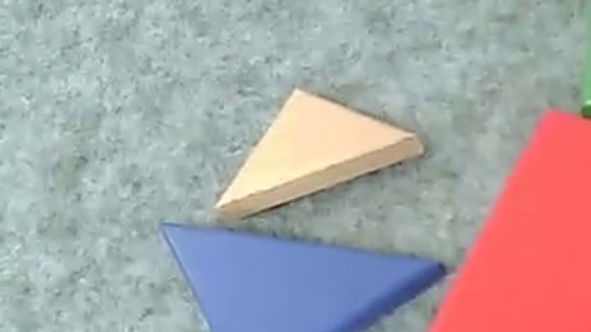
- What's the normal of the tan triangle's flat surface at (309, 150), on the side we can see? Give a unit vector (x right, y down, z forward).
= x=-0.38, y=-0.48, z=-0.79
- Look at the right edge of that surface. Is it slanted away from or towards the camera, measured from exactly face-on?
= Towards.
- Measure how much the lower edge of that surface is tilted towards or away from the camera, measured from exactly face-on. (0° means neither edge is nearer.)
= Towards by 32 degrees.
